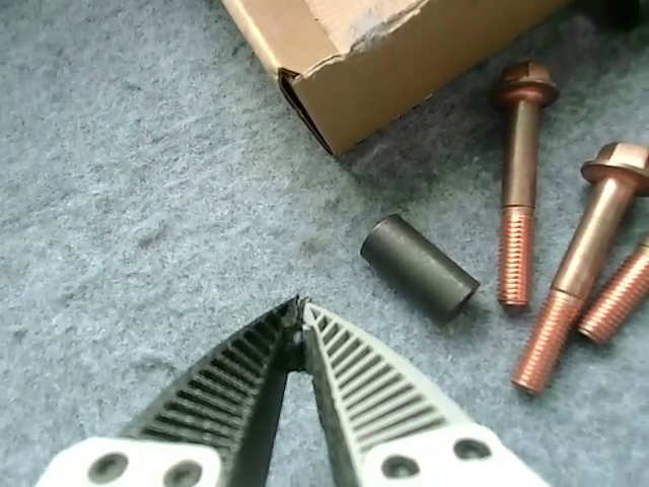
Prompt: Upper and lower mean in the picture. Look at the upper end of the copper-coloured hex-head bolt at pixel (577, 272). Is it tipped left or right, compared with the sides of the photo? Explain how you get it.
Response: Ends: upper (634, 145); lower (524, 390)
Result: right

